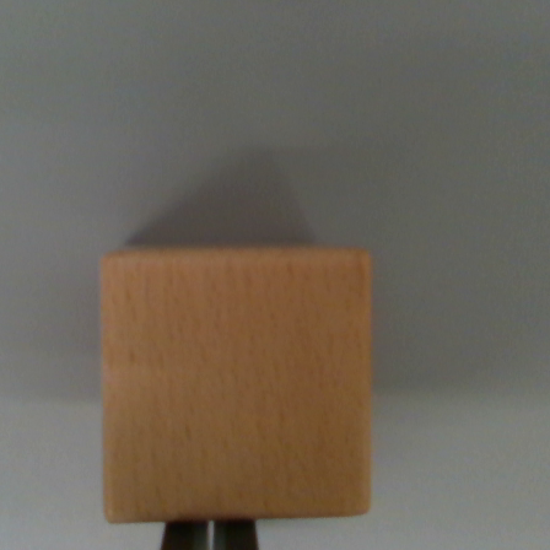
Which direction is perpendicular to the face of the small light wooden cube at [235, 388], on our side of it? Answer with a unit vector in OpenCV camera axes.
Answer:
(0.09, 0.07, -0.99)
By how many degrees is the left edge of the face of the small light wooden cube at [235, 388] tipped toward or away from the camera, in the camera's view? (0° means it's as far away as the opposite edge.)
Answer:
2 degrees toward
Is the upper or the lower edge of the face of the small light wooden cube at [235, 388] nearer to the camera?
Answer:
upper
